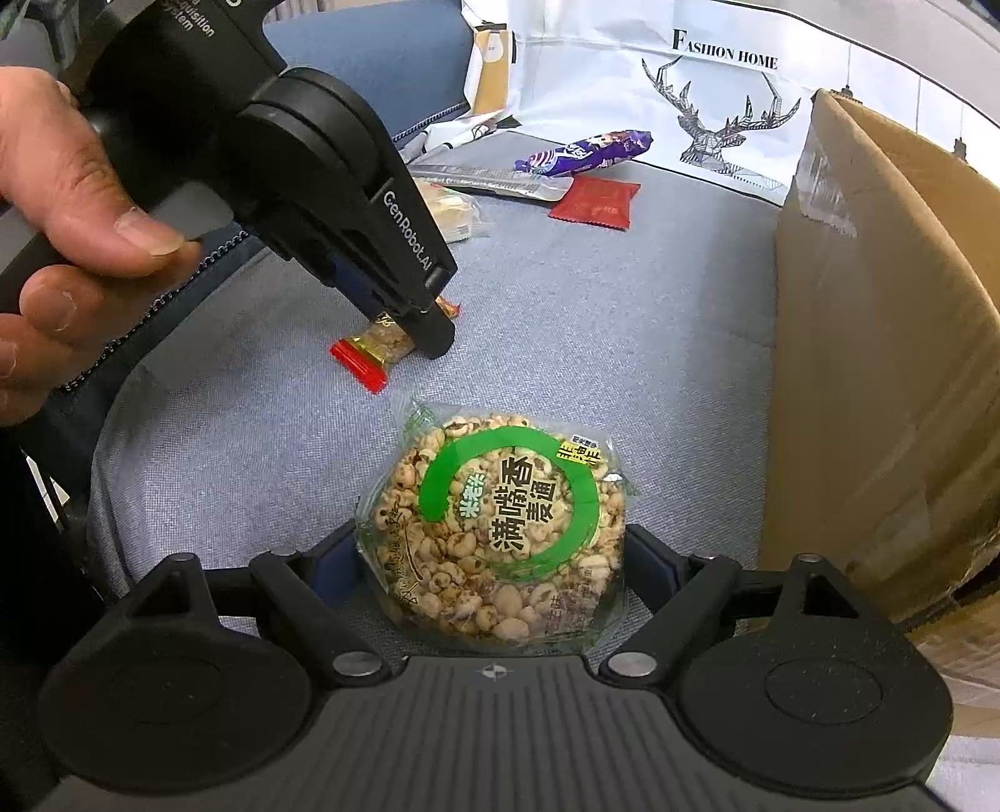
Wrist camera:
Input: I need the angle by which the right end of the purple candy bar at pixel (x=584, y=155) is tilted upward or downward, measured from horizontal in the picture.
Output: Upward by 13 degrees.
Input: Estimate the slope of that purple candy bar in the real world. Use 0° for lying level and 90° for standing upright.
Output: 19 degrees.
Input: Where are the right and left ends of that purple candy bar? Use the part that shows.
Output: (x=653, y=141) and (x=516, y=172)
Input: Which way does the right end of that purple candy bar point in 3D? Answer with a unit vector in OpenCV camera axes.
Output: (0.95, -0.19, -0.26)
